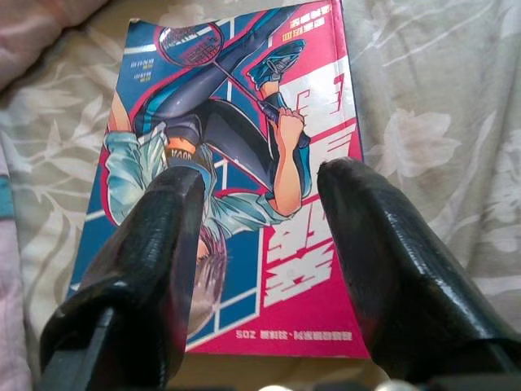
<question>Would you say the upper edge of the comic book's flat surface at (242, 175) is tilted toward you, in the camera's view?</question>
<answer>no</answer>
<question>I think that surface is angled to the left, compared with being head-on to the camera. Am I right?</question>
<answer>yes</answer>
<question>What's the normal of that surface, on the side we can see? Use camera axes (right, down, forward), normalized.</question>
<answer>x=-0.20, y=-0.42, z=-0.89</answer>
